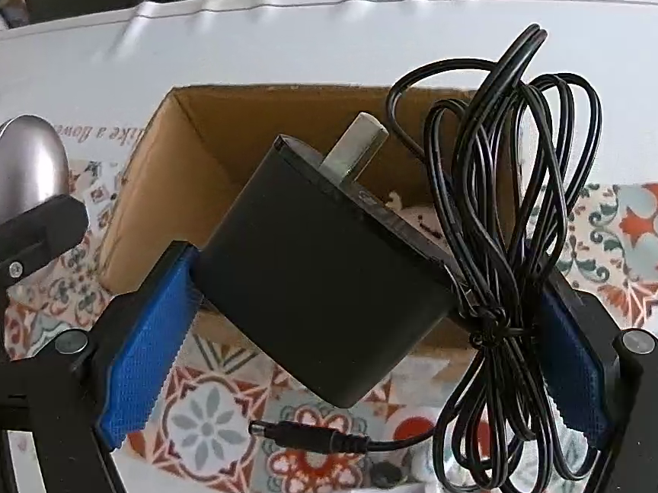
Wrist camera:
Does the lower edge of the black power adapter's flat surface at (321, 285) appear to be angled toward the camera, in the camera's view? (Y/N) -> N
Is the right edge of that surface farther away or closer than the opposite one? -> closer
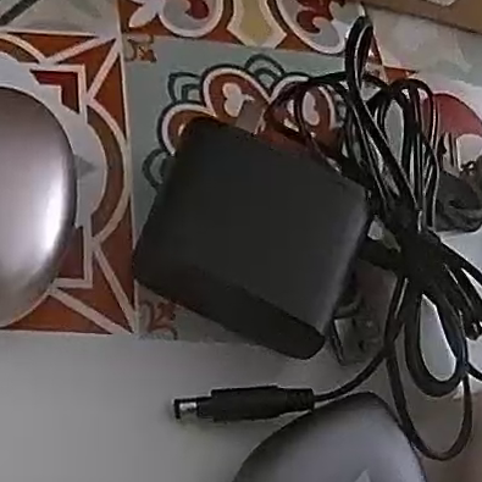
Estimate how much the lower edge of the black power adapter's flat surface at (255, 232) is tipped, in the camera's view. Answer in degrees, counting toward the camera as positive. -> 21
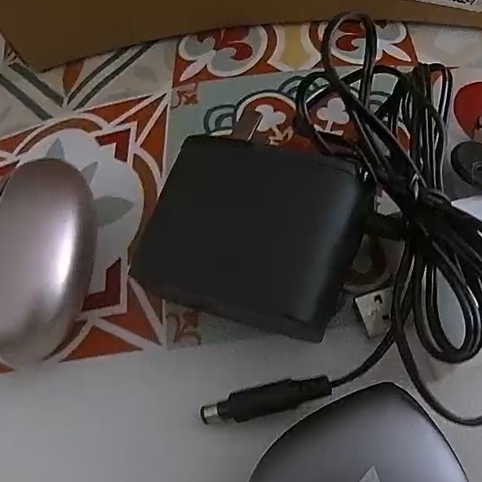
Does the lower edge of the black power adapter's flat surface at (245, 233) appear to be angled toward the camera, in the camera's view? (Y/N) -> Y
